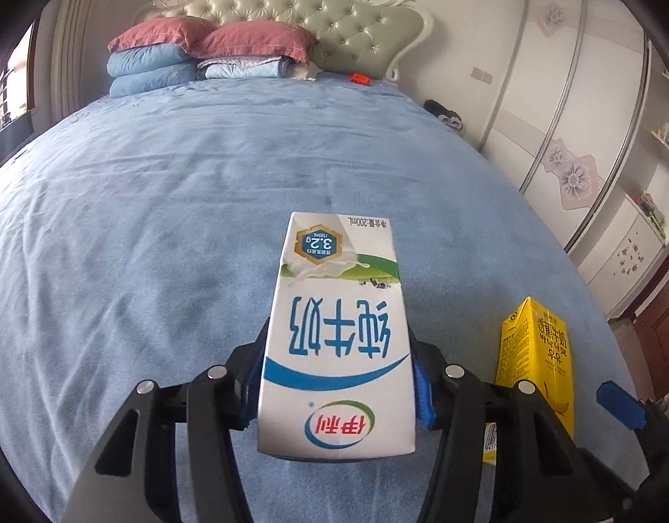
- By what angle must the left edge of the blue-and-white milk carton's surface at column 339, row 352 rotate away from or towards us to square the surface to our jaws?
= Turn it 5° away from us
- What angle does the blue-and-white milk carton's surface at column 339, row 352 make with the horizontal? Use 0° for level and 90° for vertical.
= 5°
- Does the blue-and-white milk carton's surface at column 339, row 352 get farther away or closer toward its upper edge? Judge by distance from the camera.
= Farther away
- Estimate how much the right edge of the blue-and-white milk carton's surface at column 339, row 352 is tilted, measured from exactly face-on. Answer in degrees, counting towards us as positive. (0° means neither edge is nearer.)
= -7
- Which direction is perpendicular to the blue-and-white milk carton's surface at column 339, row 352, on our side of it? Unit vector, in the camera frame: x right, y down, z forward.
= x=0.10, y=-0.66, z=-0.75
